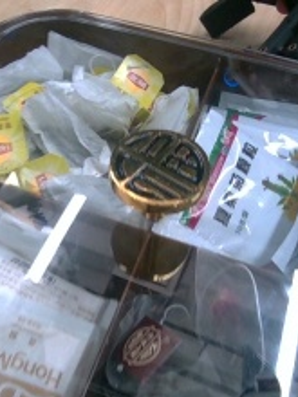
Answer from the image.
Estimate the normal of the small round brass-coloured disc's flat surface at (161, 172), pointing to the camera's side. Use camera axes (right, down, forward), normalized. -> (0.07, -0.57, -0.82)
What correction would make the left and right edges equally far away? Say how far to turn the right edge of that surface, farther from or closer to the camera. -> turn it closer to the camera by 7°
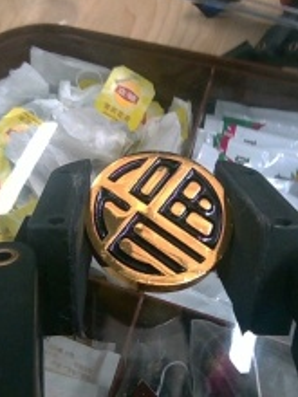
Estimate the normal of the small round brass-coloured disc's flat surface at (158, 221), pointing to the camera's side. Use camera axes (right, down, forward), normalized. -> (0.01, -0.41, -0.91)
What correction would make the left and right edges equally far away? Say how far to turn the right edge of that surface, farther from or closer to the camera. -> turn it closer to the camera by 2°
